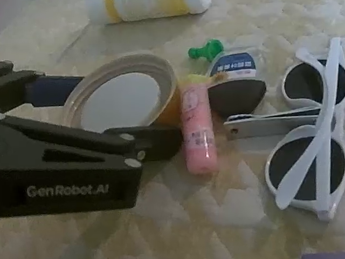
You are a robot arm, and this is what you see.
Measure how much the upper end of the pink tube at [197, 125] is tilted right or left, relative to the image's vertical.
6 degrees left
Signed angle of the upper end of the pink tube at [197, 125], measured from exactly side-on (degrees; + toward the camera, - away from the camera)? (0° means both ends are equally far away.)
-30
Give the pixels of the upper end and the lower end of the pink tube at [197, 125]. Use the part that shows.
[192, 74] and [203, 175]
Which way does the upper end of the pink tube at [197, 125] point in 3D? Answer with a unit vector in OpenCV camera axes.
x=-0.08, y=-0.87, z=0.49
